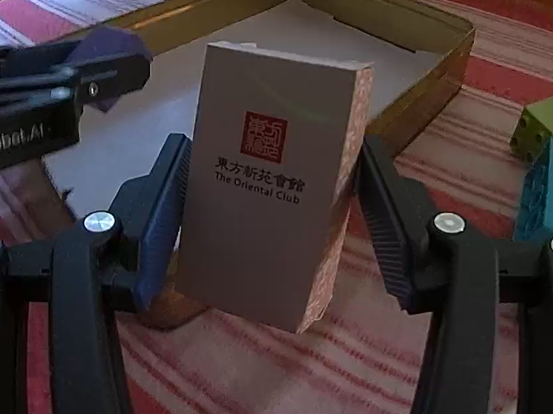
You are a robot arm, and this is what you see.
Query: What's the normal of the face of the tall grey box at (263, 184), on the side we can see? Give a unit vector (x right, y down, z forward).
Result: [-0.32, 0.28, -0.91]
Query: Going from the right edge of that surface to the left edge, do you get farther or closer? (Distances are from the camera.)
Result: farther
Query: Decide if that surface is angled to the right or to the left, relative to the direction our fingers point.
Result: left
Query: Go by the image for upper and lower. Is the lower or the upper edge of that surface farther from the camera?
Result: lower
